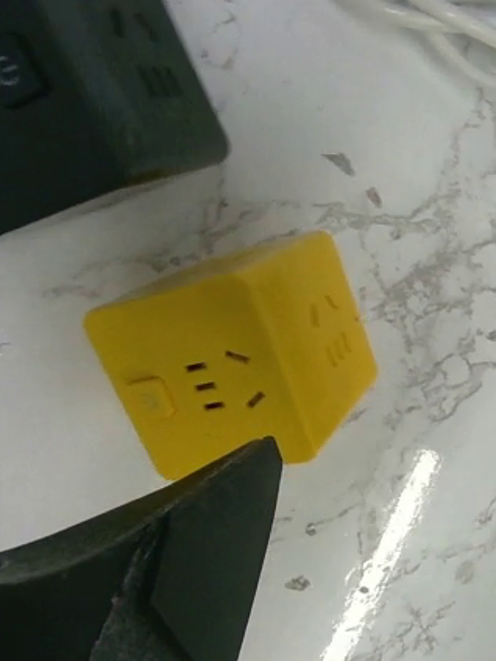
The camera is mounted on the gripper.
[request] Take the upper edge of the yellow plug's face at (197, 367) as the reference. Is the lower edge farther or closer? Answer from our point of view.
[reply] farther
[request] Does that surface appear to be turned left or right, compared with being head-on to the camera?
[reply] left
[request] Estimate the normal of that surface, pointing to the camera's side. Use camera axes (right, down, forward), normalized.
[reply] x=-0.38, y=0.31, z=-0.87
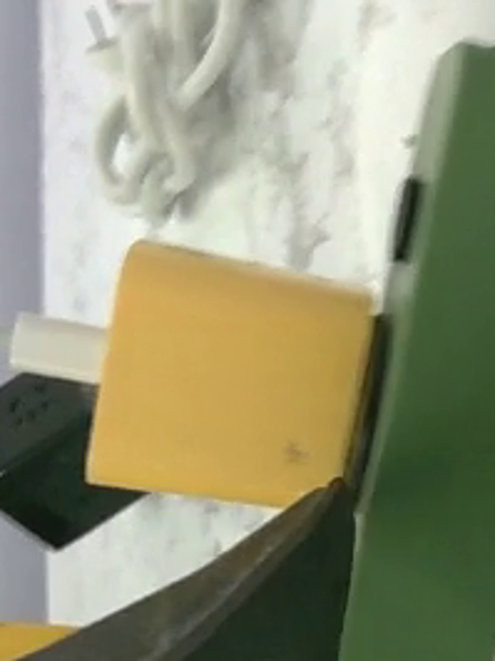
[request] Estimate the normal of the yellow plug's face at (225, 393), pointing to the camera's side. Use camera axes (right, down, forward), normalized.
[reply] x=-0.17, y=0.10, z=-0.98
